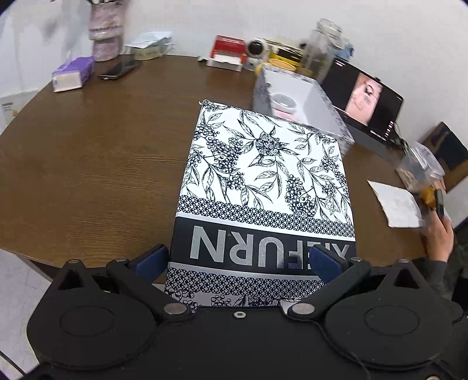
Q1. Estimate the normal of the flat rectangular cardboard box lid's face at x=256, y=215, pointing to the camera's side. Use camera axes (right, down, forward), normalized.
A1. [0.25, -0.46, -0.86]

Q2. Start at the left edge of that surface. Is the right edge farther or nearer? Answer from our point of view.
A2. Farther.

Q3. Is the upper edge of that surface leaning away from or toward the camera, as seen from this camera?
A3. Away from the camera.

